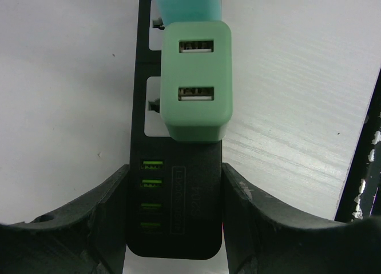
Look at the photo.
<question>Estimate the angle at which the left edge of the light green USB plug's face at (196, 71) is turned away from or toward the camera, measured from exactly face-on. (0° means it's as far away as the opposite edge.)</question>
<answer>0°.</answer>
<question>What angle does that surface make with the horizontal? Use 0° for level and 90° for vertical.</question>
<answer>2°.</answer>
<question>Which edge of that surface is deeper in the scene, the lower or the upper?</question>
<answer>The upper edge.</answer>
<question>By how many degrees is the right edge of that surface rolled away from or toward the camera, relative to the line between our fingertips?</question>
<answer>Toward the camera by 4°.</answer>
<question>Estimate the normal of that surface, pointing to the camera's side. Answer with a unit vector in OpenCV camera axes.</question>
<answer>x=-0.02, y=-0.17, z=-0.98</answer>
